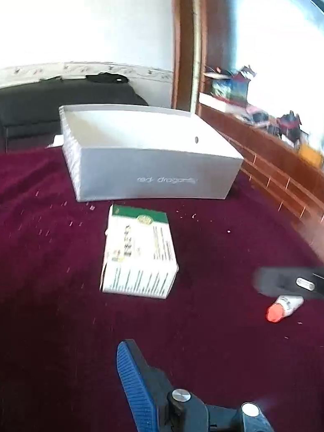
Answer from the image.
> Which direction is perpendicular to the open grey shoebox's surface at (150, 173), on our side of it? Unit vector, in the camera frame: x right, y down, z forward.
x=0.34, y=0.69, z=-0.64
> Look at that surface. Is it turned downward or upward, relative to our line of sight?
Downward.
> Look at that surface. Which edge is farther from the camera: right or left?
The right edge.
